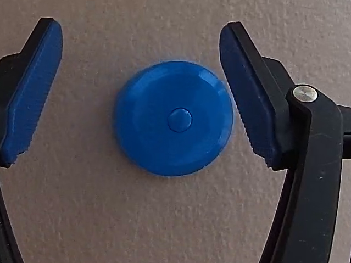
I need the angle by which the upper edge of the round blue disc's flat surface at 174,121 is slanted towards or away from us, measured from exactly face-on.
6° towards us
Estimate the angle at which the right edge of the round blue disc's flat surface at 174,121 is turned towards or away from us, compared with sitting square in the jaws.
13° away from us
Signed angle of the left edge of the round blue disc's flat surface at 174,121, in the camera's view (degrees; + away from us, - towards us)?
-19
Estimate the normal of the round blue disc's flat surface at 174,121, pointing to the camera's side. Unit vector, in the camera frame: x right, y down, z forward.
(0.33, 0.12, -0.94)
